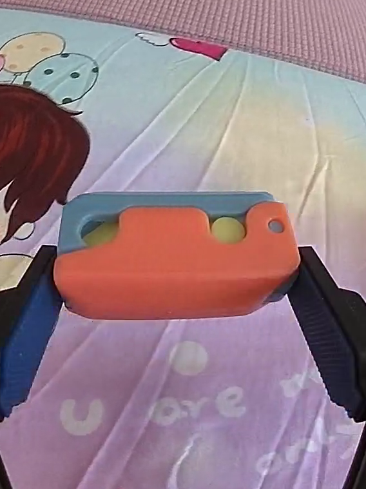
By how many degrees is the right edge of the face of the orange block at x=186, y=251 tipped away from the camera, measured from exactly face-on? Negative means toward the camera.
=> 7
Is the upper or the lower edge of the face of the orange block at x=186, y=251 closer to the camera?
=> The lower edge
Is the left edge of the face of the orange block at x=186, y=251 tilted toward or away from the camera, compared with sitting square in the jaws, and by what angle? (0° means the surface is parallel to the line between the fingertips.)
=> Toward the camera by 4 degrees
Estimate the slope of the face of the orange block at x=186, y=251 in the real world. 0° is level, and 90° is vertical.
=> 1 degree
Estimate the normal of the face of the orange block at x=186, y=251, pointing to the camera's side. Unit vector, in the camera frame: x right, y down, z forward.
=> [0.10, -0.45, -0.89]
